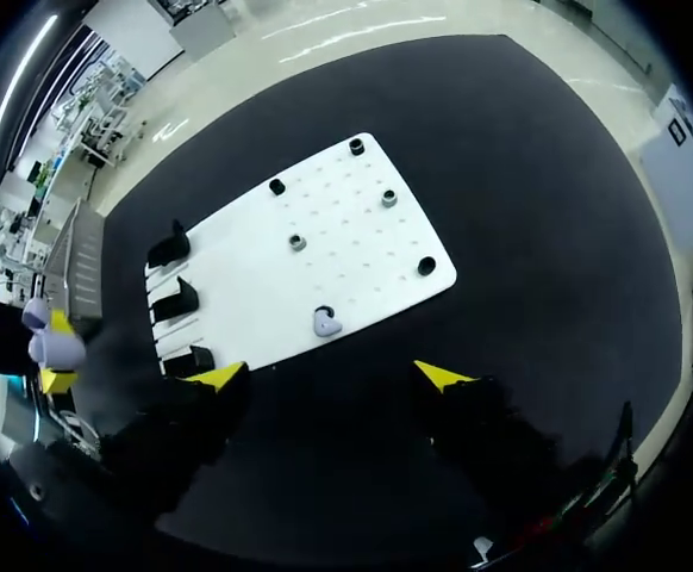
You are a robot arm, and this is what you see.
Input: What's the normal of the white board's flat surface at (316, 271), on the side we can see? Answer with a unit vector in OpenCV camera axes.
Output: x=-0.19, y=-0.17, z=-0.97
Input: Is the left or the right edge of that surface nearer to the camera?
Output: right
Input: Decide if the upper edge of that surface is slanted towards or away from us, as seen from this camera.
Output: away
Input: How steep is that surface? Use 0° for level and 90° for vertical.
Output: 0 degrees
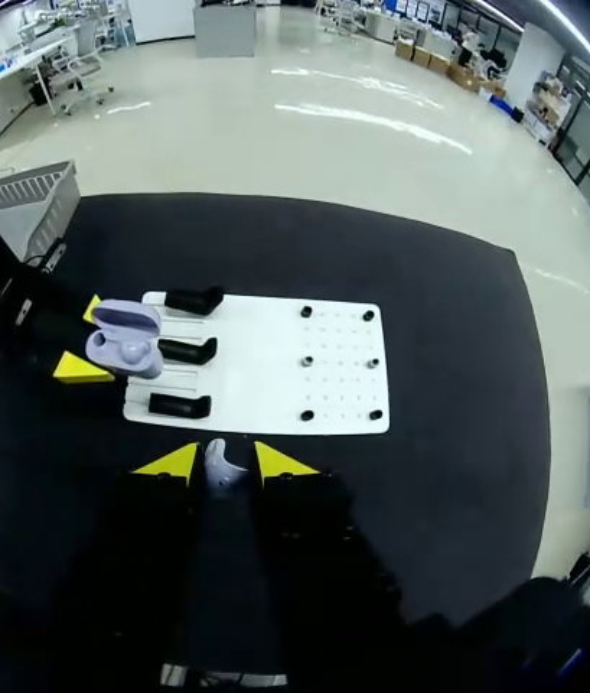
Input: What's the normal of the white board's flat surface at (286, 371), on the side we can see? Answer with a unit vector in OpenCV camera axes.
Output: x=0.17, y=-0.33, z=-0.93
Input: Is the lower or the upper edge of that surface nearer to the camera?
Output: lower
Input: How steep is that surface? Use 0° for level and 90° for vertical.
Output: 0 degrees
